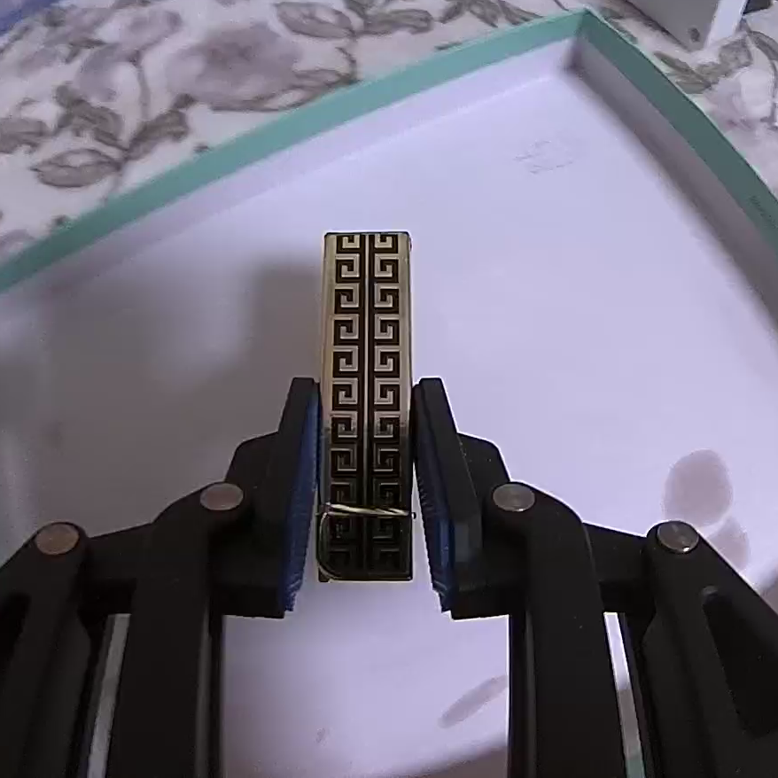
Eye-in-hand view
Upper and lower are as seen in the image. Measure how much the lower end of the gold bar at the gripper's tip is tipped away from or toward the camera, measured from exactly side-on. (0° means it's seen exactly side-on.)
4 deg toward
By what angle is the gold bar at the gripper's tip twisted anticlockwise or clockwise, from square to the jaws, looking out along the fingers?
2 deg clockwise
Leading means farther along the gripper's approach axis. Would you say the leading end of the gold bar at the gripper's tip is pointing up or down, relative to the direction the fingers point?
Up
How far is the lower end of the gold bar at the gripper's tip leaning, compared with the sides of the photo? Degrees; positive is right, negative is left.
-2
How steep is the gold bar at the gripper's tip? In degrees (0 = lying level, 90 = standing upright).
9 deg
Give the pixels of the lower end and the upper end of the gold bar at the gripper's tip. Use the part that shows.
(360, 582) and (371, 230)
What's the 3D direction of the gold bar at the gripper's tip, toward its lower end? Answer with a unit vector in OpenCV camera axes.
(-0.02, 0.99, -0.10)
